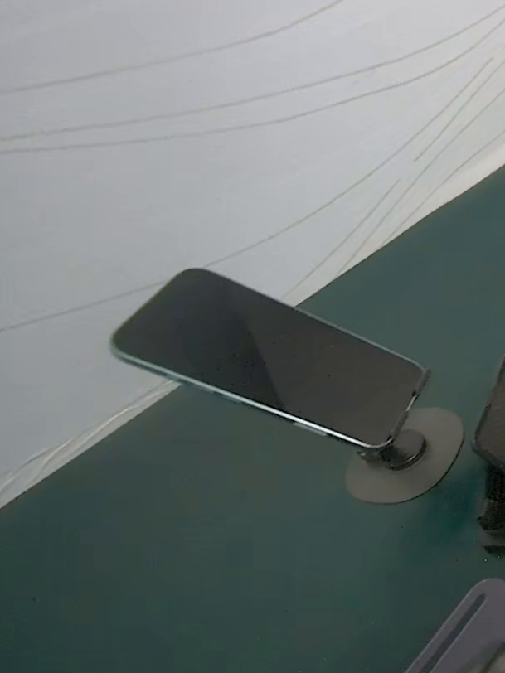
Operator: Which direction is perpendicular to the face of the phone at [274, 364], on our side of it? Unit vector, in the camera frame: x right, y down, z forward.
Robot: [0.09, -0.53, -0.84]
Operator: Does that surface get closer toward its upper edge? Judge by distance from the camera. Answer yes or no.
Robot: No
